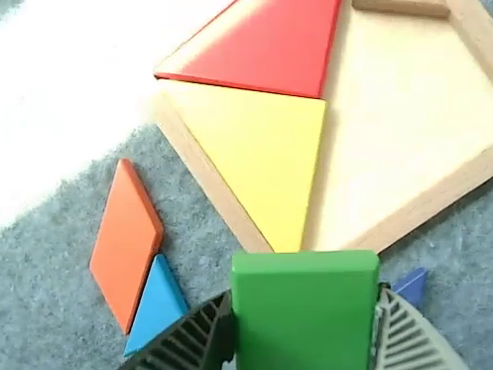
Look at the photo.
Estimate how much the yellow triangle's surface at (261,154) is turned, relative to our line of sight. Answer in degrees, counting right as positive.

-10

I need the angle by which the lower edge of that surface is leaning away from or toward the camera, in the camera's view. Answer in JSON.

{"direction": "toward", "degrees": 6}

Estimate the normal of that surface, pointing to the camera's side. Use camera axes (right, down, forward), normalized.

[-0.21, -0.03, -0.98]

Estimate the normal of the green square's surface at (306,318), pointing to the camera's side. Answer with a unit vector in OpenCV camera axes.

[-0.12, 0.15, -0.98]

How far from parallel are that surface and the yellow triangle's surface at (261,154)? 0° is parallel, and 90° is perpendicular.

12 degrees.

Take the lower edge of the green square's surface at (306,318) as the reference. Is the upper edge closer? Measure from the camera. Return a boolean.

True

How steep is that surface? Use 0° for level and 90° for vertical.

11 degrees.

